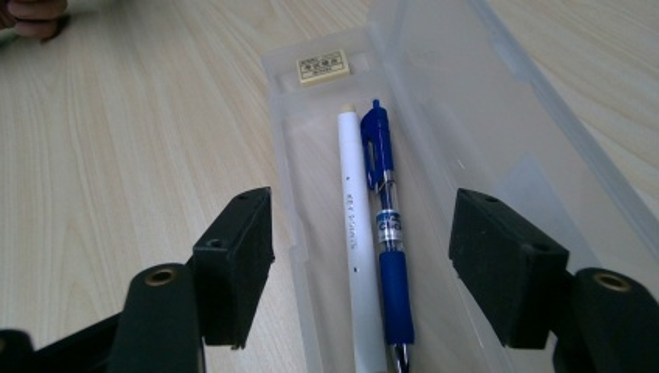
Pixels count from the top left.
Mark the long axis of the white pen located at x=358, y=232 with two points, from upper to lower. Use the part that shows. x=348, y=105 and x=370, y=372
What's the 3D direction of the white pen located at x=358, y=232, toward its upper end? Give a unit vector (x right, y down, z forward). (-0.04, -0.88, 0.47)
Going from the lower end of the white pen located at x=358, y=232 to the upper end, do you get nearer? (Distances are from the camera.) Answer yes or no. No.
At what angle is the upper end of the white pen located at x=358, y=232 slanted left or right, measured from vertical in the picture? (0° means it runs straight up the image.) 5° left.
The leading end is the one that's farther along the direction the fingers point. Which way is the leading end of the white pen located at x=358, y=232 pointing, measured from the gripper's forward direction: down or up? Up.
